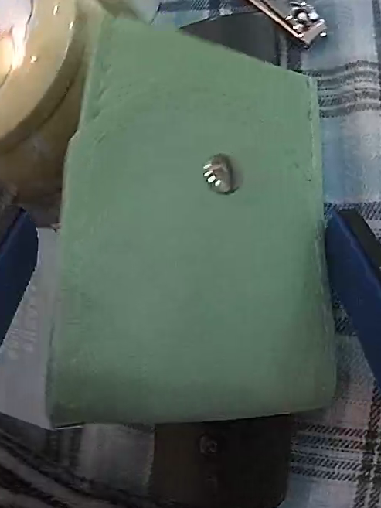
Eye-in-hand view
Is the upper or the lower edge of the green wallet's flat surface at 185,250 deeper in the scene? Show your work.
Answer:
Normal (right, down, forward): [0.08, -0.18, -0.98]
Result: the upper edge
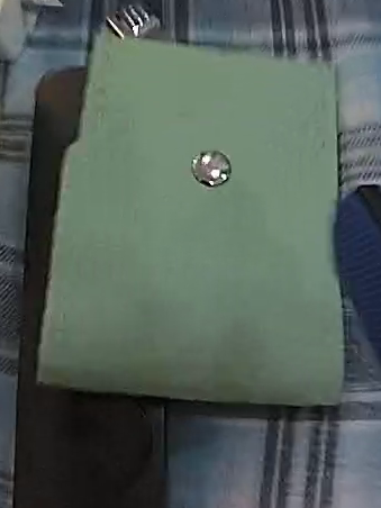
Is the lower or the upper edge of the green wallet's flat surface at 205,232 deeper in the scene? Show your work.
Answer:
Normal (right, down, forward): [0.17, -0.33, -0.93]
Result: the upper edge
